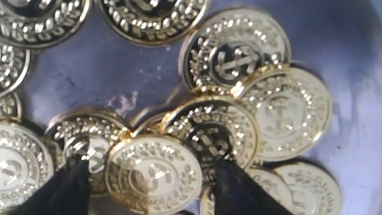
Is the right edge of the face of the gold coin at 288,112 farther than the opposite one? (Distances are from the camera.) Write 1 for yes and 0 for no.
1
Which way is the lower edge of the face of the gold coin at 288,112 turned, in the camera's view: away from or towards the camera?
Away.
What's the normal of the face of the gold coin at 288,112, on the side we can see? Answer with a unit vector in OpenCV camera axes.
[0.13, 0.39, -0.91]
